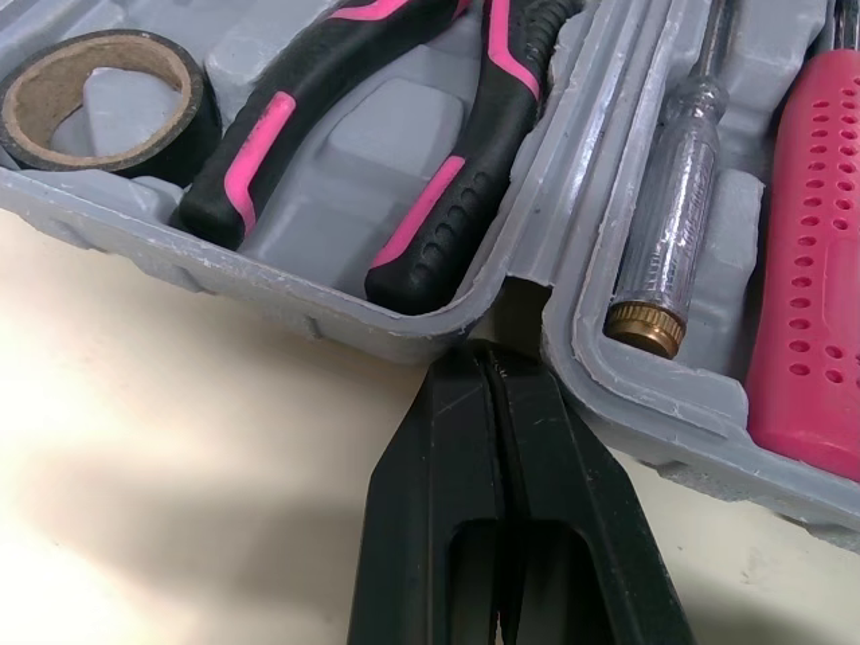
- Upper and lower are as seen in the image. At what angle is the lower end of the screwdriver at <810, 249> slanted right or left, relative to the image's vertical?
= 5° left.
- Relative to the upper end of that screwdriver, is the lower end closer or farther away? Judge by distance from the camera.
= Closer.
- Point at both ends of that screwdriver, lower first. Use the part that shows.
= <793, 469> and <830, 2>
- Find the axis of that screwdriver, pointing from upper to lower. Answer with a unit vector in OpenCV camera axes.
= (-0.38, 0.81, -0.44)
